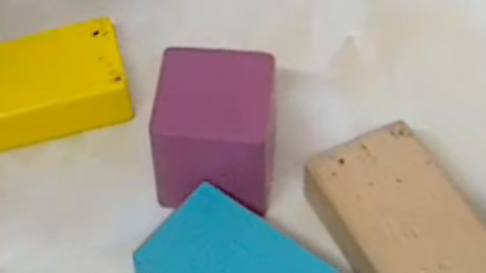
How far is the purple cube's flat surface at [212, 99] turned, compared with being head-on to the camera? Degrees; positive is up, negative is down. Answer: 42
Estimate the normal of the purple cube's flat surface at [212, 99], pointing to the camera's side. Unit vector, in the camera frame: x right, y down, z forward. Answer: [-0.02, -0.65, -0.76]
